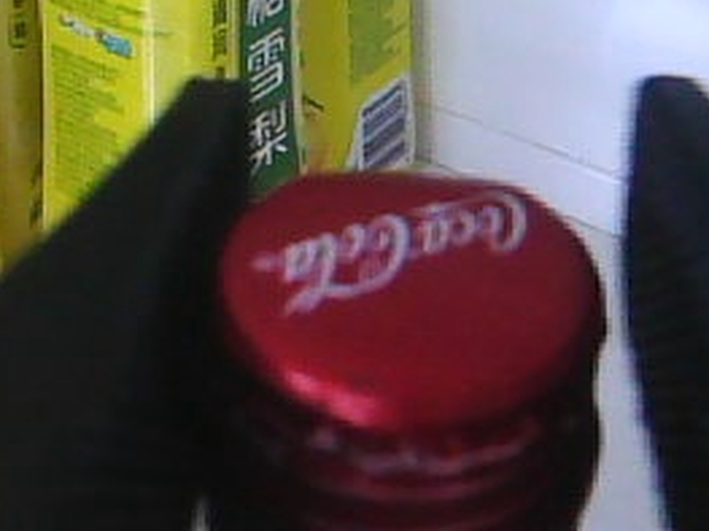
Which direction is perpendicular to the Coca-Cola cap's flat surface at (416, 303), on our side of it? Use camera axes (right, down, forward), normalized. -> x=0.02, y=-0.69, z=-0.72
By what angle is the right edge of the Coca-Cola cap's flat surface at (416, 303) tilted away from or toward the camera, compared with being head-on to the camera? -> Away by 4°.
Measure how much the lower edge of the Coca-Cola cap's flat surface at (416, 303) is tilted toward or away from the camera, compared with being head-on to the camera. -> Toward by 42°.
